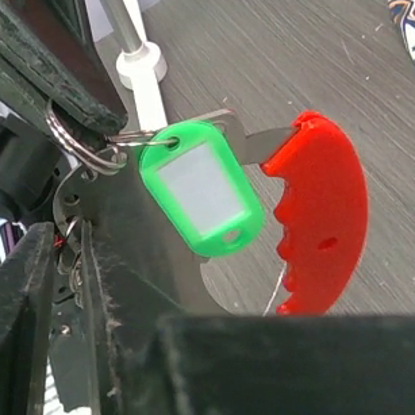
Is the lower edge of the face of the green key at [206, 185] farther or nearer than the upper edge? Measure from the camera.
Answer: farther
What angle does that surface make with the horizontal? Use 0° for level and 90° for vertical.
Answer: 55°
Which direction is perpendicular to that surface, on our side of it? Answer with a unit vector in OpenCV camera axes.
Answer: [0.22, 0.29, -0.93]
